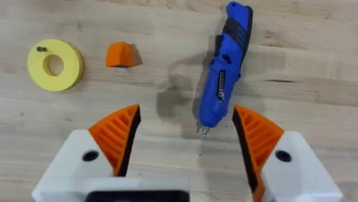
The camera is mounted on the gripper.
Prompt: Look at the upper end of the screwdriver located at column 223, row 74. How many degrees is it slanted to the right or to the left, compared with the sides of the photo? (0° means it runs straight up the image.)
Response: 17 degrees right

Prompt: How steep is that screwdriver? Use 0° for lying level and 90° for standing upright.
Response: 3 degrees

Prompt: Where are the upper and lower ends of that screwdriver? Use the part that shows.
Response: column 245, row 4 and column 203, row 138

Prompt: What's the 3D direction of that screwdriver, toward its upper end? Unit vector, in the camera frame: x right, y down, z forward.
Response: x=0.29, y=-0.95, z=-0.09

